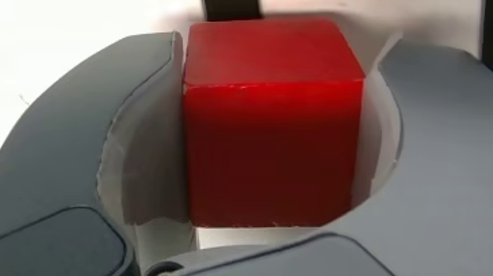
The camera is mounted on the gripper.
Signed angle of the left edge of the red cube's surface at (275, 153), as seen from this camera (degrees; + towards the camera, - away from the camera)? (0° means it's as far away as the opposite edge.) 4
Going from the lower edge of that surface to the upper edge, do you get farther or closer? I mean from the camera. closer
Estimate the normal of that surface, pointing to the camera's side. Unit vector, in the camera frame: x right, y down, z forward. (0.01, 0.49, -0.87)
